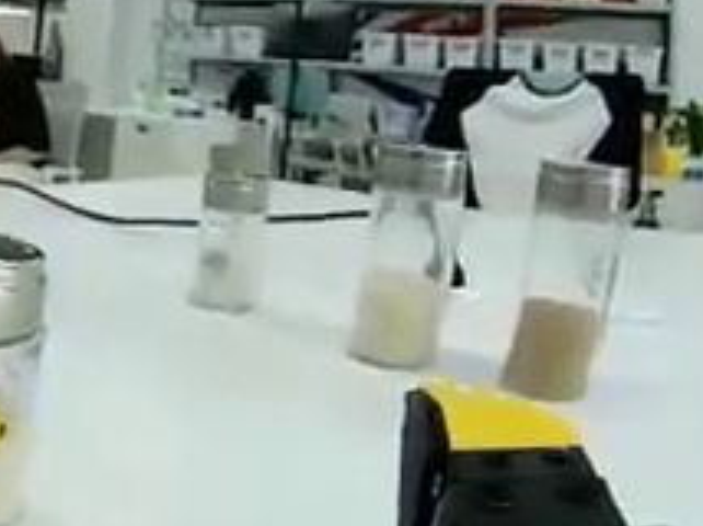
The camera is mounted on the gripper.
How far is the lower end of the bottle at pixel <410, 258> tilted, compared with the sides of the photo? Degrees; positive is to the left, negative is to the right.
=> 10
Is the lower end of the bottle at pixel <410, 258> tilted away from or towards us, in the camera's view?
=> Away from us
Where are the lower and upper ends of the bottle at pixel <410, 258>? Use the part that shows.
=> <388, 367> and <426, 148>
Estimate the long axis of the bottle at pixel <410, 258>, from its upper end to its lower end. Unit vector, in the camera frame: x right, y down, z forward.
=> x=-0.15, y=0.97, z=0.17
